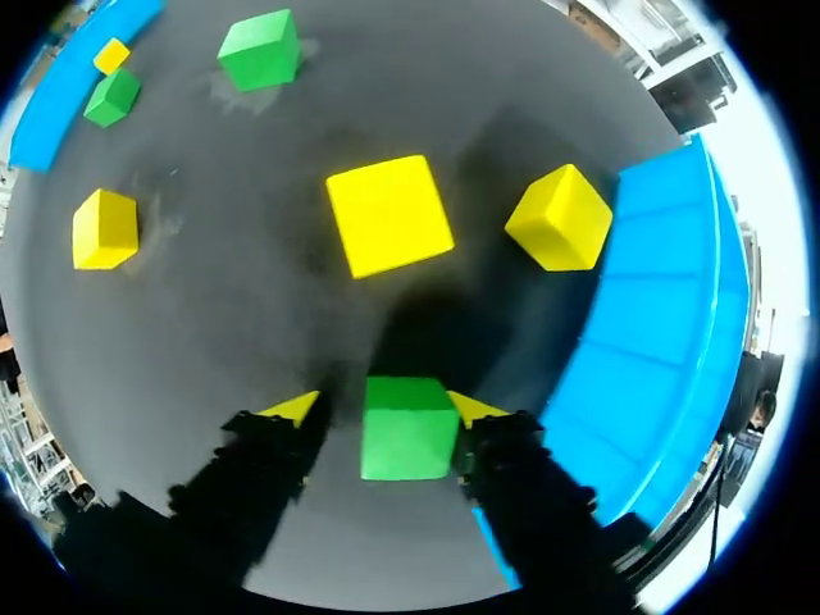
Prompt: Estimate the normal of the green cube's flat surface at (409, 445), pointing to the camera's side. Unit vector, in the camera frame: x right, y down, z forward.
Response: [0.15, 0.11, -0.98]

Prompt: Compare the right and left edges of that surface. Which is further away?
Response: Right.

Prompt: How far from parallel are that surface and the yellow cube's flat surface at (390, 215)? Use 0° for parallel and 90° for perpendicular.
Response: 1°.

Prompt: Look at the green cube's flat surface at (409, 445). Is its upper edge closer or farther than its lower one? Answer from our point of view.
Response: Closer.

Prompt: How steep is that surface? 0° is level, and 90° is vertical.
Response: 1°.

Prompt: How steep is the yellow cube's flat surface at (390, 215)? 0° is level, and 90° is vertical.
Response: 1°.

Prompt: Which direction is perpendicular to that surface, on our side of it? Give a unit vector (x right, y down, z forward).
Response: [0.16, 0.12, -0.98]

